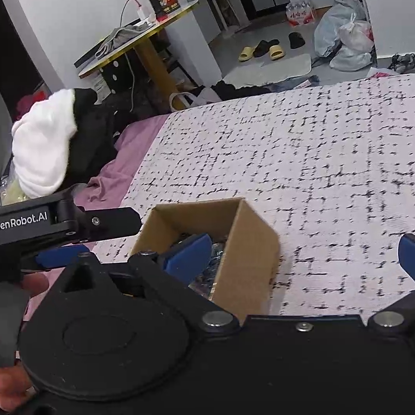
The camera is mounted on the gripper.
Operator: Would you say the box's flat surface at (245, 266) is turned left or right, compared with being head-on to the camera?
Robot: Right
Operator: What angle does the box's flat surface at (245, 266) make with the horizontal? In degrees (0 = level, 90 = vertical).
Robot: 81°
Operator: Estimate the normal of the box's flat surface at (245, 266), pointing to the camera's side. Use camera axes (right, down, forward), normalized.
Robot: [0.70, -0.14, -0.70]
